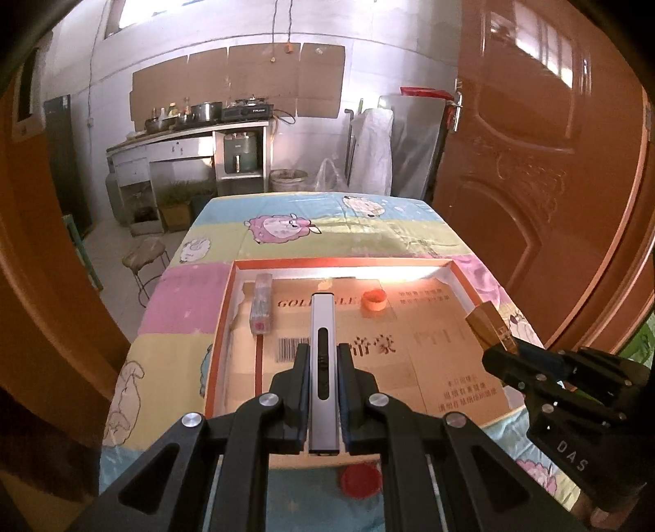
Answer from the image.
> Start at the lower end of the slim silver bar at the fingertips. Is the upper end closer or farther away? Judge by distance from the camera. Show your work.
Ends: upper column 323, row 293; lower column 323, row 454
Axis, lower to upper (right, down, forward): x=-0.01, y=-0.59, z=0.81
Result: Farther away
